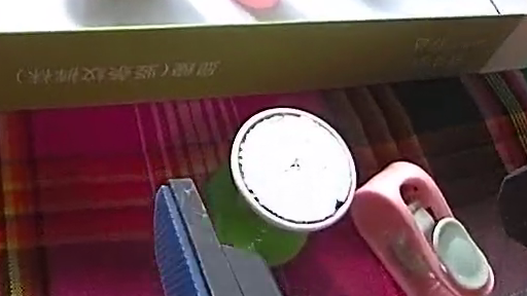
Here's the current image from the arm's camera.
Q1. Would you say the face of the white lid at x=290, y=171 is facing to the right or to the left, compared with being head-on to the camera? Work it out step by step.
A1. Normal (right, down, forward): x=0.33, y=-0.49, z=-0.81
Result: right

